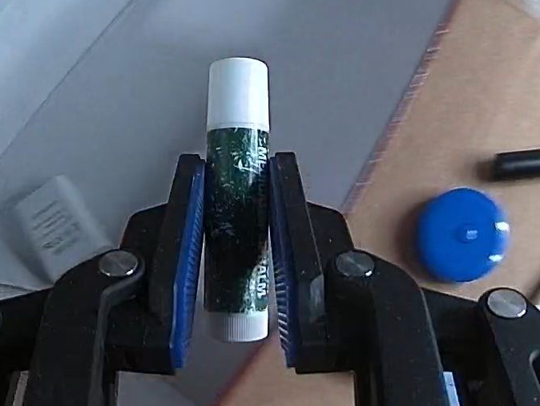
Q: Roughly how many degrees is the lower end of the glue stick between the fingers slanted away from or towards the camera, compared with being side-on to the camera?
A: 0°
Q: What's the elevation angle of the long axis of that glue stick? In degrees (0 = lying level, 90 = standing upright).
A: 13°
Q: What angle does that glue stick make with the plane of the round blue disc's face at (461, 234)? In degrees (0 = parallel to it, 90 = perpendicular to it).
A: 11°
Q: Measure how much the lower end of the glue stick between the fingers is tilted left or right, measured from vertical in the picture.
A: 2° left
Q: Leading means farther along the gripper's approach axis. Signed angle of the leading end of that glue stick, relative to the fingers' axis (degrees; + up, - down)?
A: 57
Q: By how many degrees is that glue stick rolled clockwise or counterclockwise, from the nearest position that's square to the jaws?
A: 2° clockwise
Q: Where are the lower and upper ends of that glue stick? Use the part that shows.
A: (232, 342) and (240, 57)
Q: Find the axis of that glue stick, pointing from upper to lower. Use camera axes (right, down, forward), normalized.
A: x=-0.02, y=1.00, z=0.01
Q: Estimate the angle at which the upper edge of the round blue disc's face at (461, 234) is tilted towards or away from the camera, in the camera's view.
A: 7° away
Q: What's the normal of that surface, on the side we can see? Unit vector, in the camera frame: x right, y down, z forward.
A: x=-0.02, y=-0.18, z=-0.98
